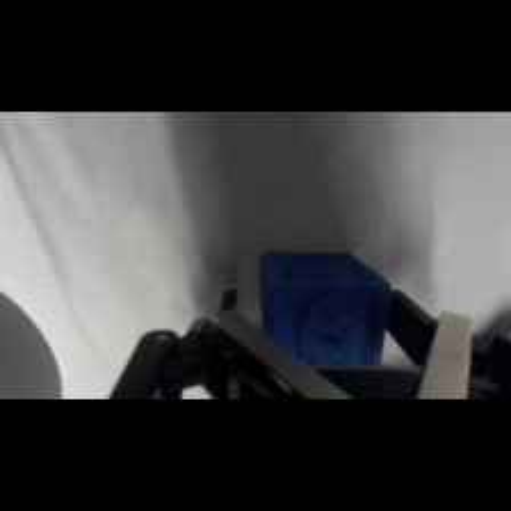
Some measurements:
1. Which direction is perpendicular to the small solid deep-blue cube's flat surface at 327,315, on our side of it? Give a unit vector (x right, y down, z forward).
(-0.03, 0.20, -0.98)
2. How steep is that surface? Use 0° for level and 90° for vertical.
2 degrees.
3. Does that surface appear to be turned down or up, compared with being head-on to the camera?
Down.
